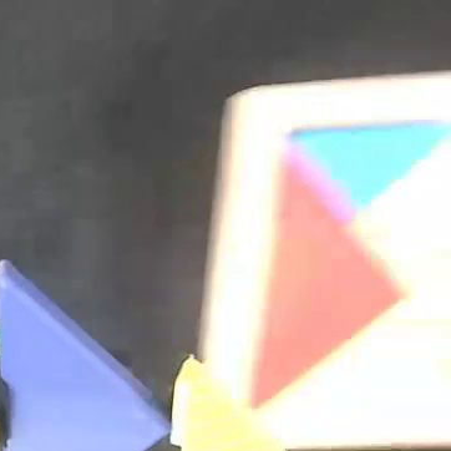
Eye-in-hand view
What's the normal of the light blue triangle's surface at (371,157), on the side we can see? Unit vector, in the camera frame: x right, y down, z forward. (0.29, 0.30, -0.91)
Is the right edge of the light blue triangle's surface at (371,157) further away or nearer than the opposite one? further away
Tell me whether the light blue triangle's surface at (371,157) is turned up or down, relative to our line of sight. down
